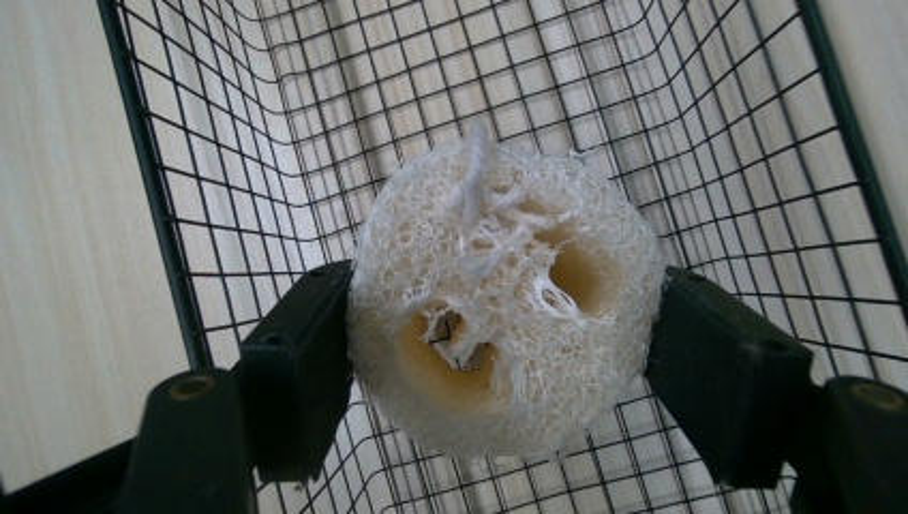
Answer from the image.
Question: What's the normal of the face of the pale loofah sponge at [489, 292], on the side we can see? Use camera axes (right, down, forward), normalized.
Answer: (0.01, 0.15, -0.99)

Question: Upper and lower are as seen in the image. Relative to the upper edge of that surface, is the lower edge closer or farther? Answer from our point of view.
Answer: Farther.

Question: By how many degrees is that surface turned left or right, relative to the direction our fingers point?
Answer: 0°.

